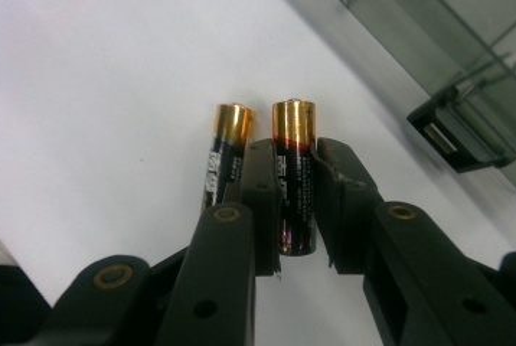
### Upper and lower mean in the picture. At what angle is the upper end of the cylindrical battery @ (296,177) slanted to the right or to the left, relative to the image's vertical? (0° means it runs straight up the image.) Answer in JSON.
{"direction": "left", "degrees": 3}

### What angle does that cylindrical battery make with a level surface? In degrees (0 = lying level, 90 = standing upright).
3°

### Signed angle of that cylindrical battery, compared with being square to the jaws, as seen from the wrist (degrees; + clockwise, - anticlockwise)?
-3

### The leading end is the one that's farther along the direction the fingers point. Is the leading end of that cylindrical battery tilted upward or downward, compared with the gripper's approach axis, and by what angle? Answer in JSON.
{"direction": "up", "degrees": 75}

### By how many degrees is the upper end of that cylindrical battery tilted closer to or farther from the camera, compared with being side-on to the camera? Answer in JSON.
{"direction": "closer", "degrees": 5}

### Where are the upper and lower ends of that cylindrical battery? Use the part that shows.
(292,99) and (299,254)

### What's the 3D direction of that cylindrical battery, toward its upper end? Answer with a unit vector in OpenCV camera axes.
[-0.05, -1.00, -0.06]

